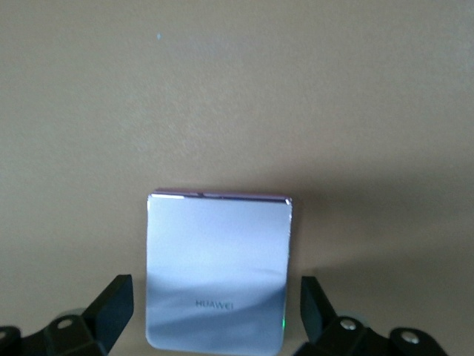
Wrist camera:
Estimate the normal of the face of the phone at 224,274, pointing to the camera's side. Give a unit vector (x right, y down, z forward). x=-0.08, y=0.06, z=-1.00
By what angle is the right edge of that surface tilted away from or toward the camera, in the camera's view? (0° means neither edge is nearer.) 8 degrees toward
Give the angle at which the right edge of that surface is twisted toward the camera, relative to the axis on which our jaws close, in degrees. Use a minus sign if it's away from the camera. 5
